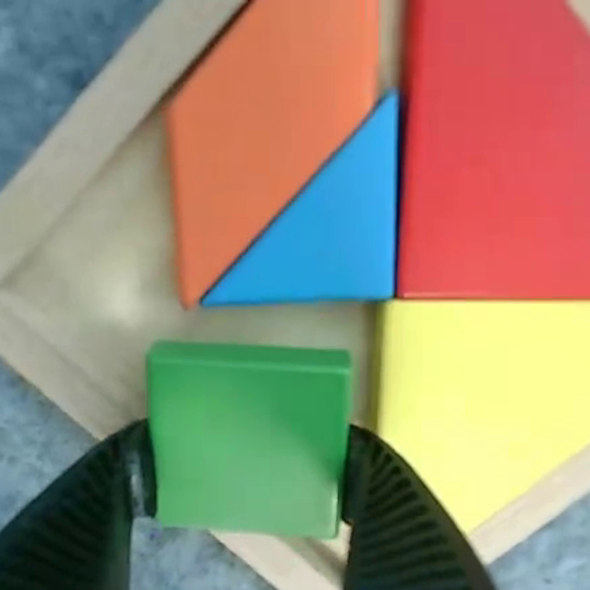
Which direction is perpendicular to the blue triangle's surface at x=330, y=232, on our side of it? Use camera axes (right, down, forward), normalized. [0.08, 0.26, -0.96]
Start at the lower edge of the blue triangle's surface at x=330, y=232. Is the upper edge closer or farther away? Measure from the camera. closer
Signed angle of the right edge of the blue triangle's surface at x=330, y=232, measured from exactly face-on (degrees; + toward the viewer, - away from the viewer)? -8
